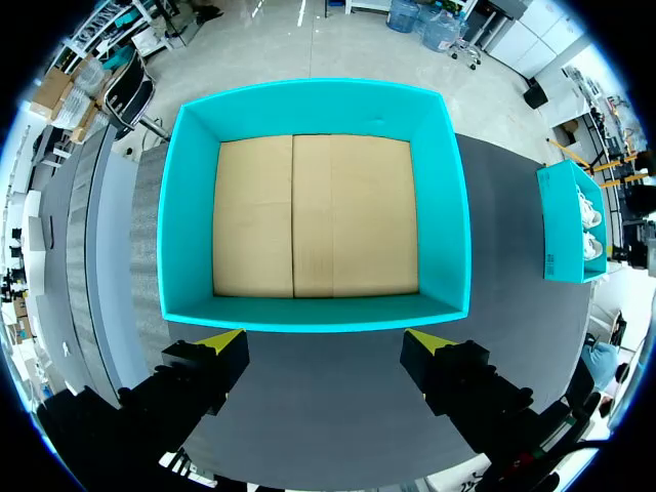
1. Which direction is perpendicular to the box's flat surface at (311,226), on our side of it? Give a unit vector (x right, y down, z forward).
(0.03, -0.03, -1.00)
